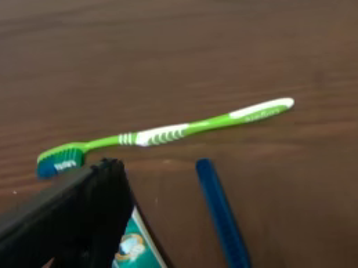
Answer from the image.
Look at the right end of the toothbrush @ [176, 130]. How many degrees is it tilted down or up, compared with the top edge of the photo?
up by 12 degrees
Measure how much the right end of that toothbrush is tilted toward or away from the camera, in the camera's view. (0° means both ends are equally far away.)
toward by 11 degrees
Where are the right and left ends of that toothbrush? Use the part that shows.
[294, 105] and [34, 160]
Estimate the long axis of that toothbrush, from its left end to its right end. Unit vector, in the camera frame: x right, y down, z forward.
x=0.97, y=-0.18, z=-0.18
